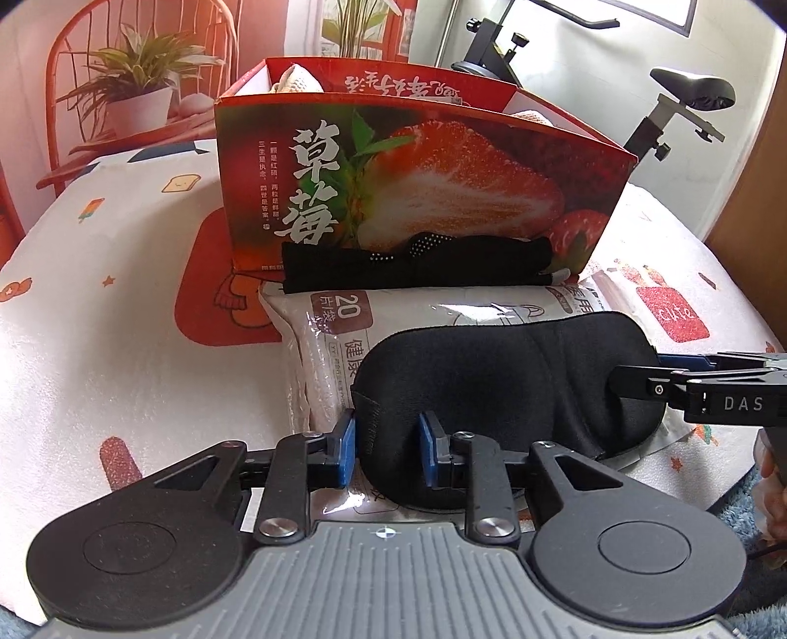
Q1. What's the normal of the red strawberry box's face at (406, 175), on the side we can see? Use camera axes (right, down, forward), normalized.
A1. x=0.17, y=0.72, z=-0.67

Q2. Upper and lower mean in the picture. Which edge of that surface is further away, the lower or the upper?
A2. The lower edge

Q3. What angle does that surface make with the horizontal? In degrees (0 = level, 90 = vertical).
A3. 89°

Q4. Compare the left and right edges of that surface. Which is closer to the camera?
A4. The left edge

